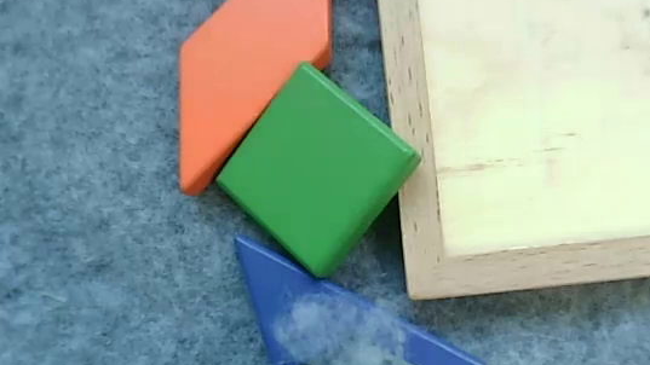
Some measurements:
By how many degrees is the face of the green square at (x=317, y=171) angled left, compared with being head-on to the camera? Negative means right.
26
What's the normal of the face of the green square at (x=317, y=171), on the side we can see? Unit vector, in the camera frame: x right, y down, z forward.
x=-0.41, y=-0.23, z=-0.88
